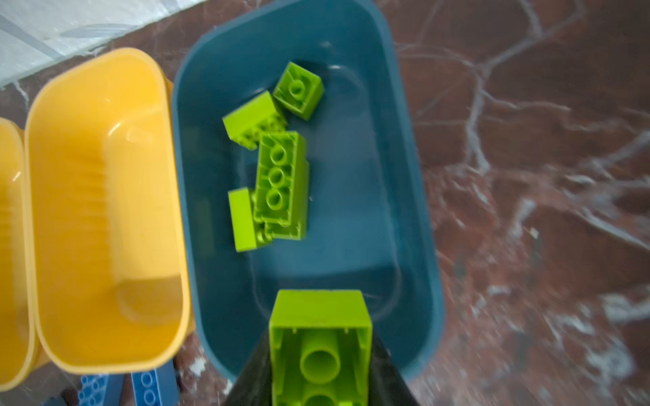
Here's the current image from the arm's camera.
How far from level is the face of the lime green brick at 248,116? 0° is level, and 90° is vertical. 2 deg
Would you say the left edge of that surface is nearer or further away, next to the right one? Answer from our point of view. further away
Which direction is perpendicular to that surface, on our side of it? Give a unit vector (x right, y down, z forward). x=-0.18, y=-0.02, z=-0.98
